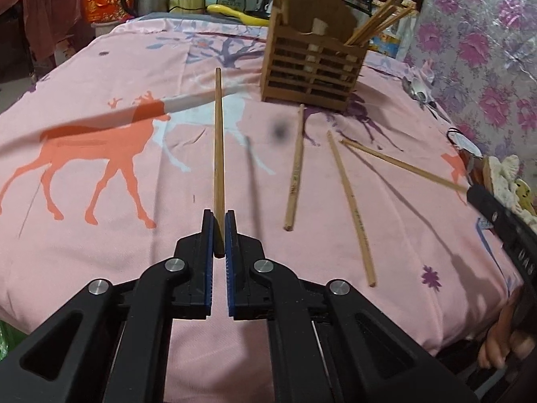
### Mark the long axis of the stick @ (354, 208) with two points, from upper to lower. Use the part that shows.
(327, 131) and (372, 287)

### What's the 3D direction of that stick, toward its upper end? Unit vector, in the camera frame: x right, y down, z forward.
(-0.05, -0.80, 0.60)

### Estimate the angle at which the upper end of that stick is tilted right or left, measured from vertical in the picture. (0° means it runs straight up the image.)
16° left

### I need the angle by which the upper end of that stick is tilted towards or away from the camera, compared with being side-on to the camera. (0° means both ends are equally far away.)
35° away from the camera

